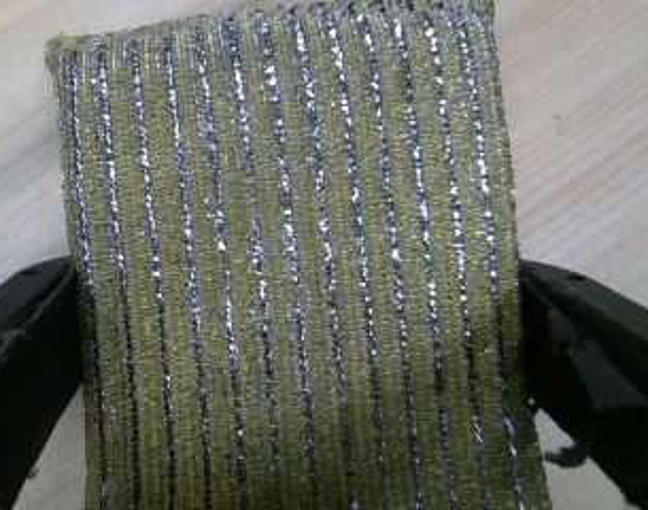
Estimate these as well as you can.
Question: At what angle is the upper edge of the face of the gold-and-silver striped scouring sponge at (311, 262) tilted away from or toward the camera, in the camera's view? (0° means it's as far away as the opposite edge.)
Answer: Away by 2 degrees.

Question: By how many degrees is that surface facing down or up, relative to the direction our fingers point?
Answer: Up by 20 degrees.

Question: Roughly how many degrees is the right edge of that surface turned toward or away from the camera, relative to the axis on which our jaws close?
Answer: Toward by 2 degrees.

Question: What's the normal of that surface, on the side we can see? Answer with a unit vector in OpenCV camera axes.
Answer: x=0.11, y=-0.05, z=-0.99

